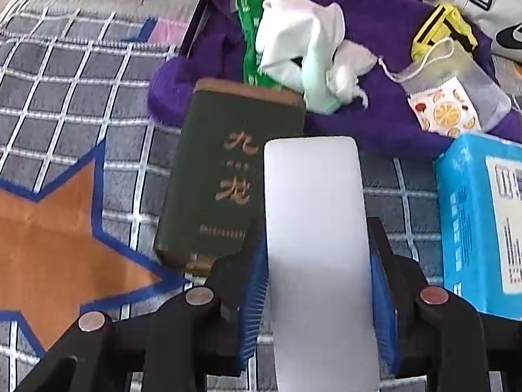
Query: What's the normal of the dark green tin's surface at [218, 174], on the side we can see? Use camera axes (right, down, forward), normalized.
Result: x=0.10, y=-0.39, z=-0.91
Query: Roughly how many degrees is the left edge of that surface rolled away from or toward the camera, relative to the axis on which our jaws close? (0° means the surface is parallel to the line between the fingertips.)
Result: 12° toward
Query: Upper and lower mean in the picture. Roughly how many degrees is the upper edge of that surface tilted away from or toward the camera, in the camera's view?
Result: 26° away
